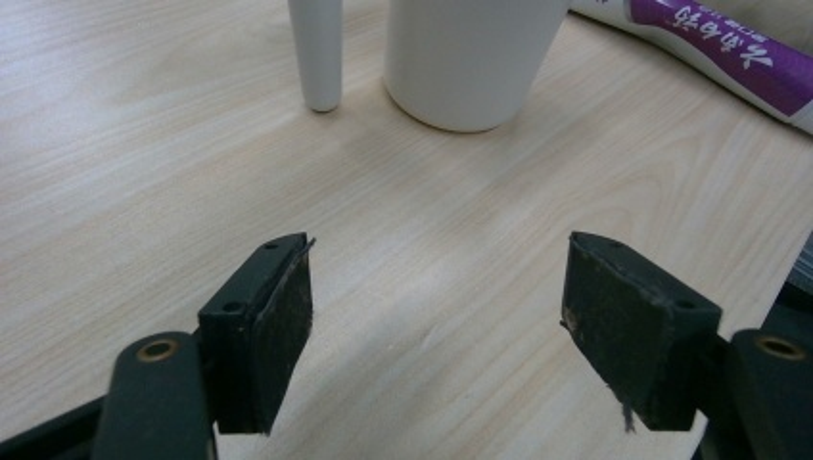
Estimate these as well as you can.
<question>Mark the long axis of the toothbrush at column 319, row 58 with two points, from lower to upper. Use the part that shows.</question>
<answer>column 323, row 112 and column 315, row 0</answer>
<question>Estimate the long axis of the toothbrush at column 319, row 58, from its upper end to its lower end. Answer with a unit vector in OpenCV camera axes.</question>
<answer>x=-0.12, y=0.51, z=0.85</answer>
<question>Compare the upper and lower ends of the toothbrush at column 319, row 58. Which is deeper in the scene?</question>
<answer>Lower.</answer>
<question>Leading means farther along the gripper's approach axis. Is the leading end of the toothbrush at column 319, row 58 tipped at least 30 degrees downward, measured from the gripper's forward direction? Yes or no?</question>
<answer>Yes.</answer>
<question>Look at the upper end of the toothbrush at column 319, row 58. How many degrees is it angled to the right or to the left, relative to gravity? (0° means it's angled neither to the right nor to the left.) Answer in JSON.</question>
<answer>{"direction": "left", "degrees": 1}</answer>
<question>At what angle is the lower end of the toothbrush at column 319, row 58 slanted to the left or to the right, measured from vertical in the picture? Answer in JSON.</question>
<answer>{"direction": "right", "degrees": 4}</answer>
